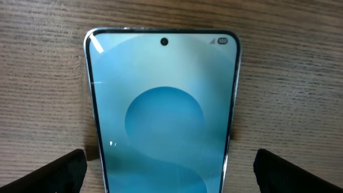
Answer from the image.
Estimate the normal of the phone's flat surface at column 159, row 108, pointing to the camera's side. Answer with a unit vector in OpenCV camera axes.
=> [0.08, 0.30, -0.95]
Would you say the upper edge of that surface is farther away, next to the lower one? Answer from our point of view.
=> no
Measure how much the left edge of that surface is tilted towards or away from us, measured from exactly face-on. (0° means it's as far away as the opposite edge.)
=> towards by 1 degree
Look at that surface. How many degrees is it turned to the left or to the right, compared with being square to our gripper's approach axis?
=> right by 5 degrees
